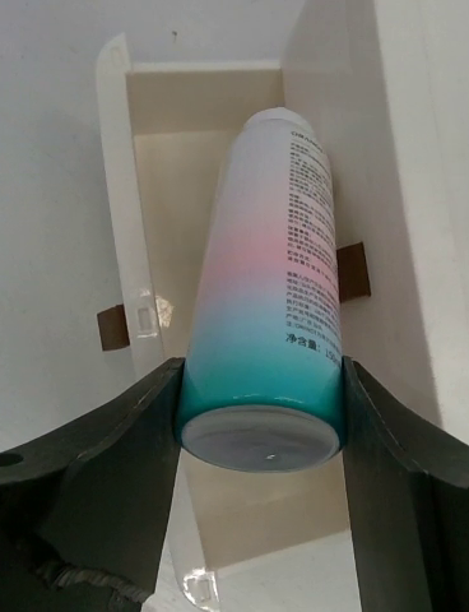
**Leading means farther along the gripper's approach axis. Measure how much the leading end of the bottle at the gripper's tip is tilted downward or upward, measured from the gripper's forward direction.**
Upward by 3°

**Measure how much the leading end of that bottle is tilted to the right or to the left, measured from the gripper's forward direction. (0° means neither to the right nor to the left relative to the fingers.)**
To the right by 1°

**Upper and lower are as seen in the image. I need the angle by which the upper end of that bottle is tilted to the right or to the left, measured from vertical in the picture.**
To the right by 3°

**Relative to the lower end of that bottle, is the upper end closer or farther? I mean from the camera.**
Farther

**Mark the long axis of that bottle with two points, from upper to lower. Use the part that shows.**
(276, 108) and (255, 471)

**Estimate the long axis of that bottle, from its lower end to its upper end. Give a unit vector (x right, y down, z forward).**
(0.08, -0.80, 0.60)

